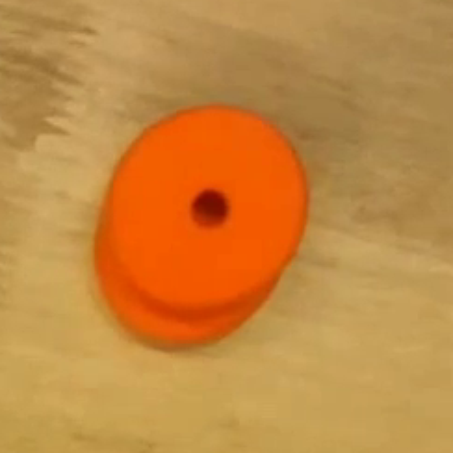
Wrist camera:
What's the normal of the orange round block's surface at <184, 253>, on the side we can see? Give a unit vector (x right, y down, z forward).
x=0.13, y=-0.04, z=-0.99
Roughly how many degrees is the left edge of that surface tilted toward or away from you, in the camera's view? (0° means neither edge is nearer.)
toward by 6°
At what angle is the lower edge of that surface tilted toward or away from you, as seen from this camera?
toward by 1°
